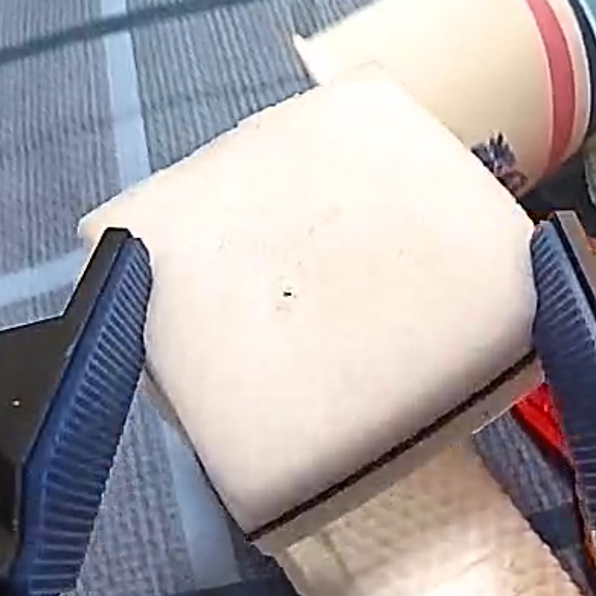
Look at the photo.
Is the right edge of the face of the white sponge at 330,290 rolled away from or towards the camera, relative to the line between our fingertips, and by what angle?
towards by 5°

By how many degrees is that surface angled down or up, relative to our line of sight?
up by 29°

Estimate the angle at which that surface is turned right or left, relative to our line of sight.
left by 5°

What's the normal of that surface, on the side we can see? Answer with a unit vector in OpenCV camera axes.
x=-0.10, y=-0.48, z=-0.87

